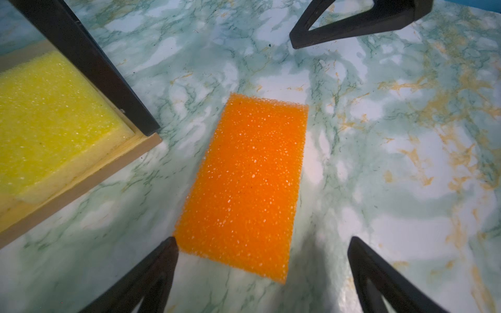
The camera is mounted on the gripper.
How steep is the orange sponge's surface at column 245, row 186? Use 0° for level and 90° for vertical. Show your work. Normal (right, down, forward): [-0.04, -0.45, -0.89]
Up: [-0.04, -0.45, -0.89]
Result: 0°.
